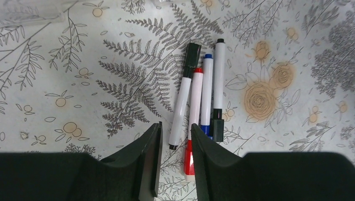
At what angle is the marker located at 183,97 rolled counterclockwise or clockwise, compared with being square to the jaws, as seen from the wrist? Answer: 16° CW
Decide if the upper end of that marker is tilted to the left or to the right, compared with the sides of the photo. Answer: right
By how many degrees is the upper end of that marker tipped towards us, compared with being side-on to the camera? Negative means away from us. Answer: 4
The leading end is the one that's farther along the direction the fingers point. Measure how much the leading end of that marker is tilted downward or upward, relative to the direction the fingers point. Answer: 46° up
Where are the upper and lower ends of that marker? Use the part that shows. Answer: 194,43 and 171,149
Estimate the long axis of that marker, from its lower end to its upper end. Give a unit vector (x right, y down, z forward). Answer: (0.21, -0.97, -0.10)
